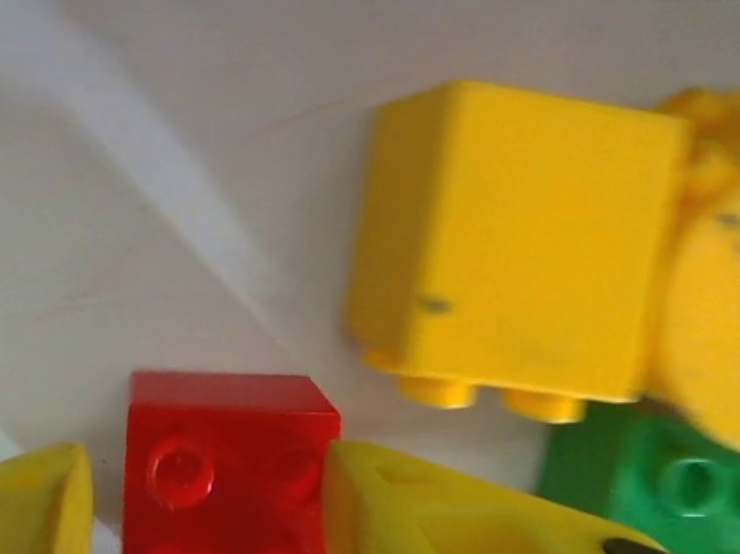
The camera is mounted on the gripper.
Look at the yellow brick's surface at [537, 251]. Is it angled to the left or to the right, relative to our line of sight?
to the right
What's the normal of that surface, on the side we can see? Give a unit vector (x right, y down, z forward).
x=0.30, y=0.13, z=-0.95
